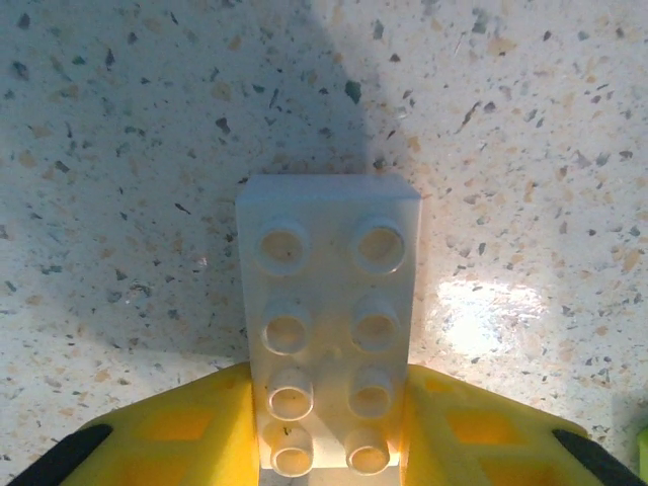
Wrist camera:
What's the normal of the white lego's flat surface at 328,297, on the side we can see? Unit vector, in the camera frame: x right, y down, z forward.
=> (0.02, 0.35, -0.94)
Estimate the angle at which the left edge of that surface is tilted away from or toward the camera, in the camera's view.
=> 2° toward
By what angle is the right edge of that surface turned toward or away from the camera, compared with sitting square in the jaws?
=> 2° away
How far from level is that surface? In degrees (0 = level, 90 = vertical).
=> 1°
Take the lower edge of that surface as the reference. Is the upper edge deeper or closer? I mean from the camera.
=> Closer
